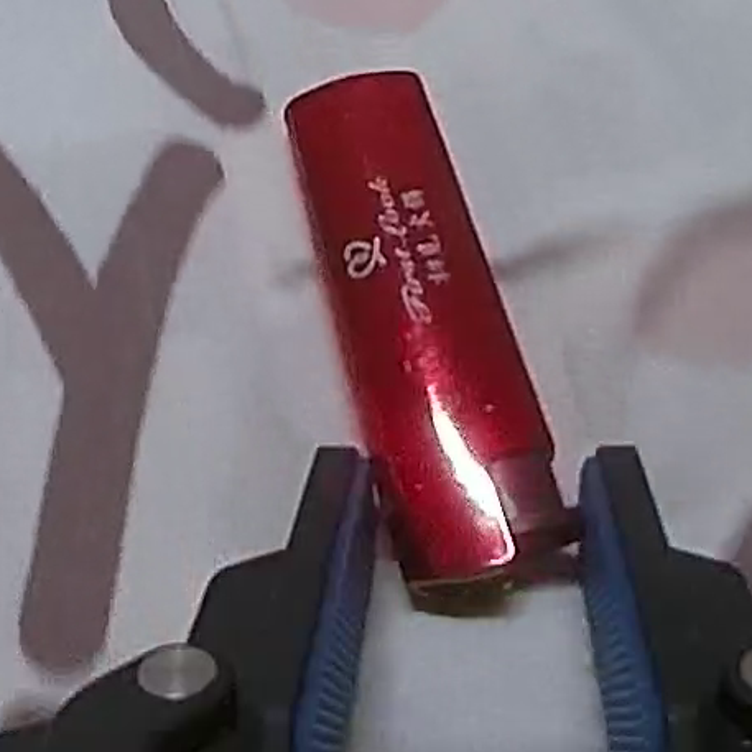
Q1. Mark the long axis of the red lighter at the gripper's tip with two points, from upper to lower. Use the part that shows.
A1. (x=352, y=76) and (x=500, y=585)

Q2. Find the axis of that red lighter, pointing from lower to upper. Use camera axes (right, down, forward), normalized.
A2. (-0.22, -0.86, 0.47)

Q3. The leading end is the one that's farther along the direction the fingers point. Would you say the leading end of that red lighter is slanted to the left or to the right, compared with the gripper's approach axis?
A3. Left.

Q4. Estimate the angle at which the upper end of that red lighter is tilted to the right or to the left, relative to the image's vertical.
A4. Left by 16 degrees.

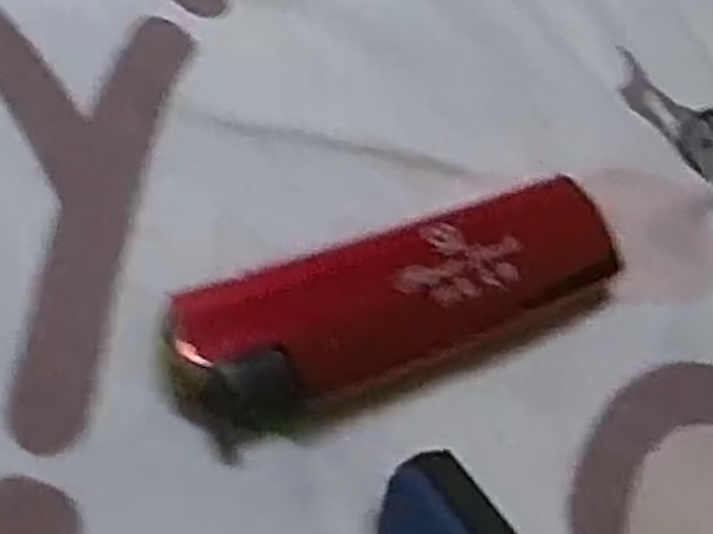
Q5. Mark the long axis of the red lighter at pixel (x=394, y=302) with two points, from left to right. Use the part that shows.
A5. (x=177, y=383) and (x=605, y=213)

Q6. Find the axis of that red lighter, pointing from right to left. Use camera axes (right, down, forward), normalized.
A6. (-0.81, 0.28, -0.52)

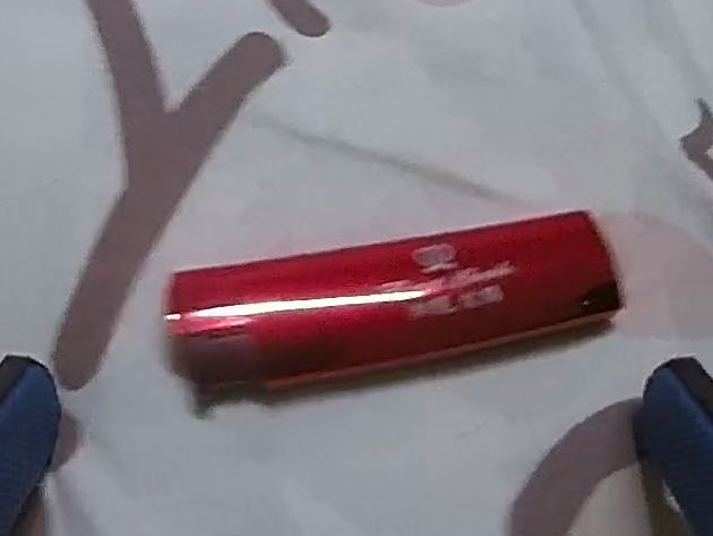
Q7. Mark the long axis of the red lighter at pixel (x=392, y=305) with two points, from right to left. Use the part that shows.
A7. (x=612, y=256) and (x=169, y=345)

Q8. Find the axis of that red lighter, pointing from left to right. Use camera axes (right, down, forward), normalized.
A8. (0.96, -0.17, 0.23)

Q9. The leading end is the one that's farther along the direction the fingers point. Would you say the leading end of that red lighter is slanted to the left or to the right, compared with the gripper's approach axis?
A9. Right.

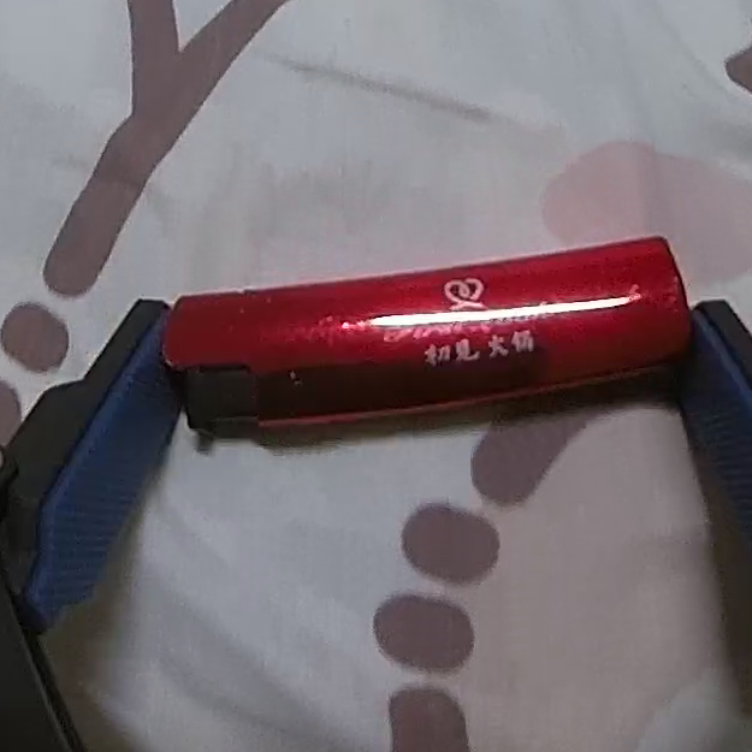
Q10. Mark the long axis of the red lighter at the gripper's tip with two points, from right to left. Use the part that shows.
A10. (x=687, y=293) and (x=164, y=374)

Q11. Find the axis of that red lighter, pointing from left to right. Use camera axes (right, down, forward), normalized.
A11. (0.99, -0.15, -0.06)

